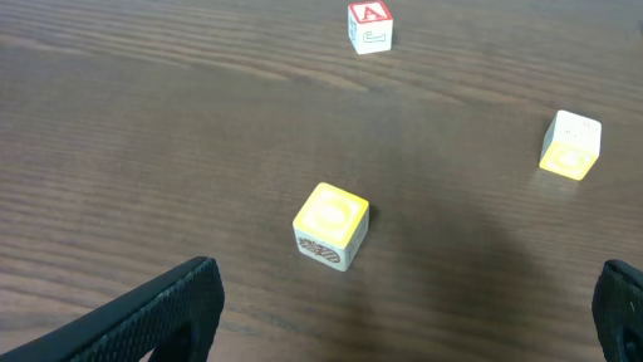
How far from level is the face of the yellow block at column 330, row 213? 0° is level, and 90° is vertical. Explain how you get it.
Normal (right, down, forward): [-0.12, -0.53, -0.84]
Up: [-0.07, -0.57, -0.82]
Result: 3 deg.
